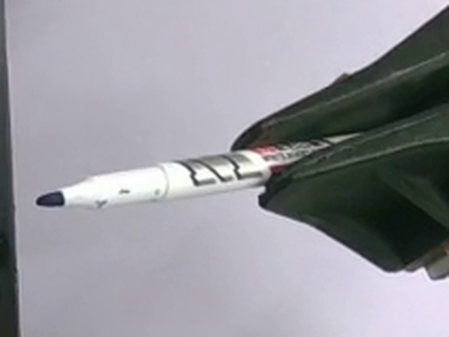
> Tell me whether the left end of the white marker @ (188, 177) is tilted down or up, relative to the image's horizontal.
Down.
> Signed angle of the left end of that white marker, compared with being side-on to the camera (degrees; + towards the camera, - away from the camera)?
40
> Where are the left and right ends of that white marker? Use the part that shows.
(37, 206) and (349, 146)
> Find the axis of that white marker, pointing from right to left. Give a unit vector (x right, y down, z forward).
(-0.75, 0.12, -0.65)
